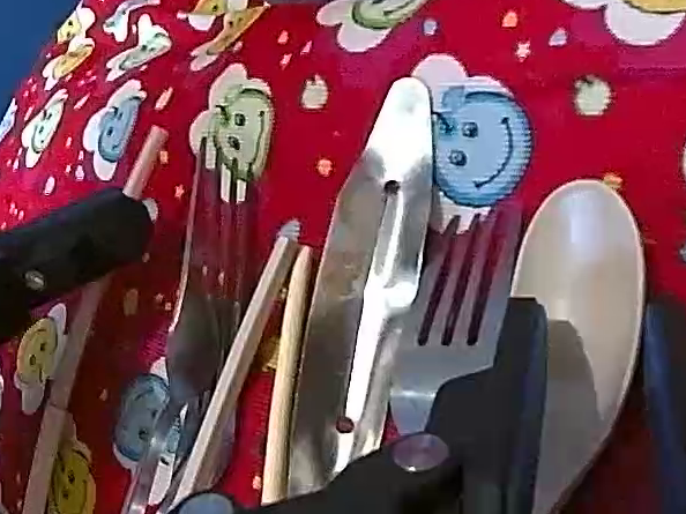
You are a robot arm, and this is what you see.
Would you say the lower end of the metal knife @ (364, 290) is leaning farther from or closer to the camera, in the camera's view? closer to the camera
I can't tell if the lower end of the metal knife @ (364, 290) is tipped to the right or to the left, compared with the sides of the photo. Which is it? to the left
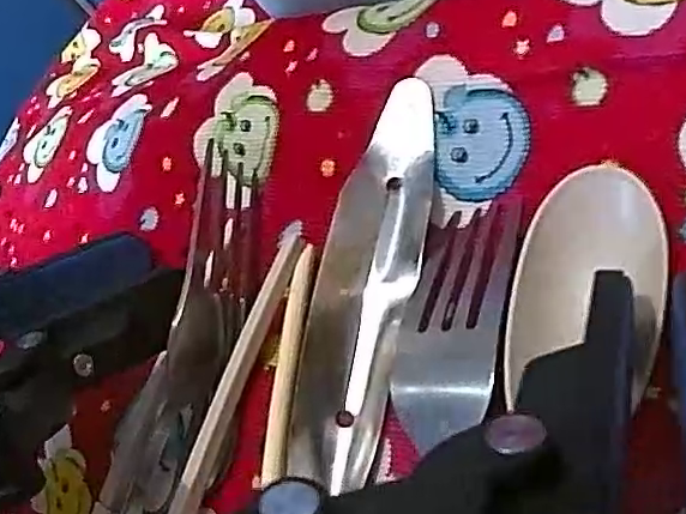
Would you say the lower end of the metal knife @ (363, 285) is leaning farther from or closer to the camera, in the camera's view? closer to the camera
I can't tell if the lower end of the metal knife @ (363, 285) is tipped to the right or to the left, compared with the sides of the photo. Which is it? to the left
